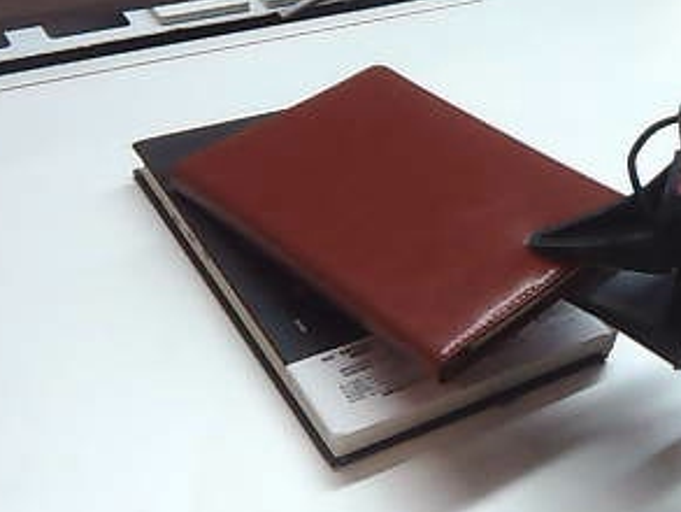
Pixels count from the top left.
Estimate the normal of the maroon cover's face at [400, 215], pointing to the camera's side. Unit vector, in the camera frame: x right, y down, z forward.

(-0.13, -0.75, -0.65)

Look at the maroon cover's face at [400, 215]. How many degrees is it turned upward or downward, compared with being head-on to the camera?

upward by 51°

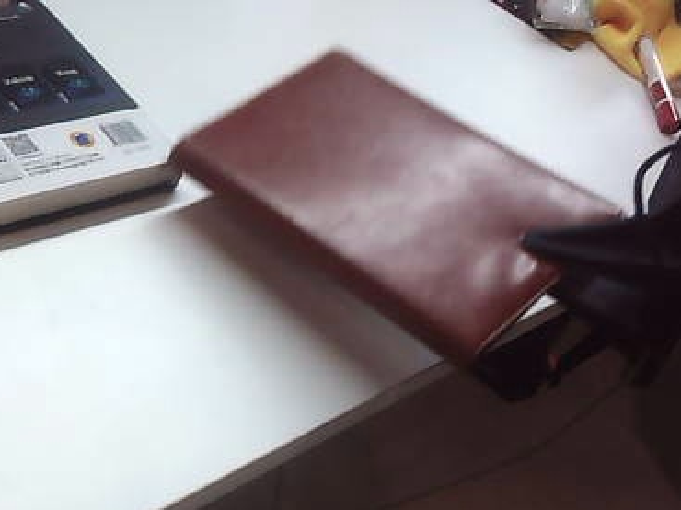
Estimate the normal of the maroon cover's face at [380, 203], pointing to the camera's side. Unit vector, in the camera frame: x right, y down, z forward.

(0.25, -0.69, -0.68)

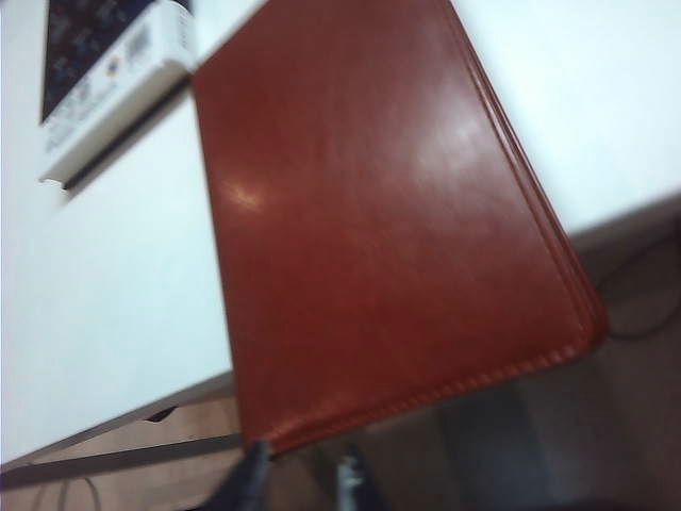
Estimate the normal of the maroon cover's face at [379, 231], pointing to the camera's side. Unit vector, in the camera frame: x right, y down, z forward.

(-0.61, -0.19, -0.77)

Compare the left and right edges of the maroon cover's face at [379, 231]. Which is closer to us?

the right edge

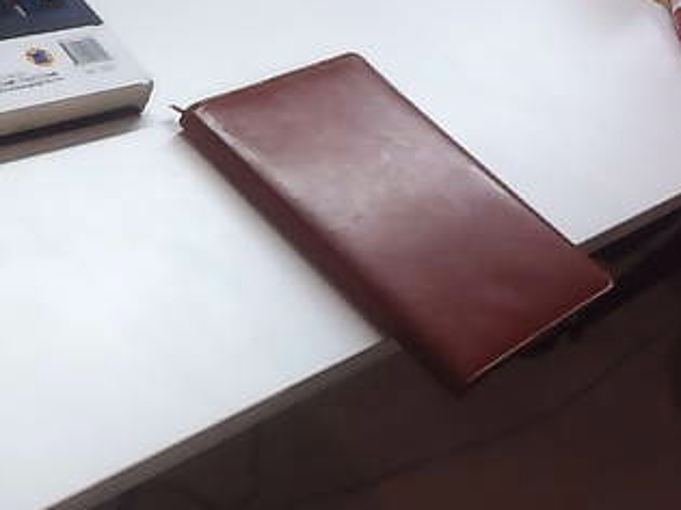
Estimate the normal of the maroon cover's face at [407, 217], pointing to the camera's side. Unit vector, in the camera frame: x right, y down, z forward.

(0.40, -0.67, -0.63)

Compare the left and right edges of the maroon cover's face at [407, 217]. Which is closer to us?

the left edge

